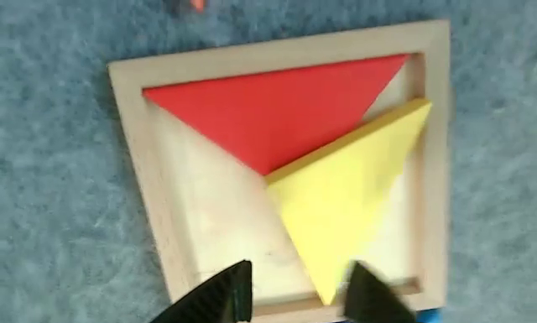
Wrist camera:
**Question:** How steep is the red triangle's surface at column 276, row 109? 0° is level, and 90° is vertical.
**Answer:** 2 degrees

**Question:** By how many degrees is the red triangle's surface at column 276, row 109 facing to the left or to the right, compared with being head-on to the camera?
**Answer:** 4 degrees right

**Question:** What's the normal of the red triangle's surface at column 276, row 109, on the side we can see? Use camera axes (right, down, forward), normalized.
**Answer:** (0.05, 0.22, -0.97)

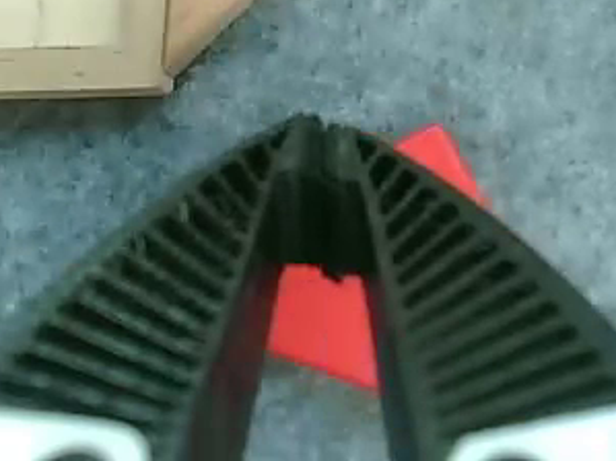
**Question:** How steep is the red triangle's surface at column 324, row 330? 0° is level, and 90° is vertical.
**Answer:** 4 degrees

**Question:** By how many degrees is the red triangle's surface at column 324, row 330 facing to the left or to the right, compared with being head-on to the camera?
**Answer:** 10 degrees left

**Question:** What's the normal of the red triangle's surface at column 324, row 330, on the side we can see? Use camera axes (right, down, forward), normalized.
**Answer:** (-0.20, -0.11, -0.97)

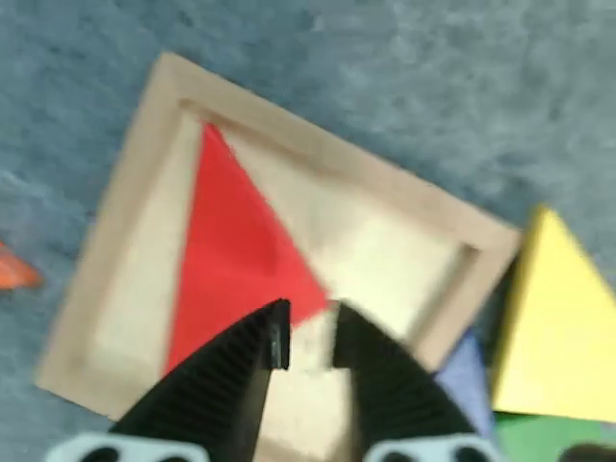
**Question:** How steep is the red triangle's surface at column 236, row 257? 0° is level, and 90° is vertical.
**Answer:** 2 degrees

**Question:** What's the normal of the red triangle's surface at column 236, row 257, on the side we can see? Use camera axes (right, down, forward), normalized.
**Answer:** (-0.06, 0.26, -0.96)

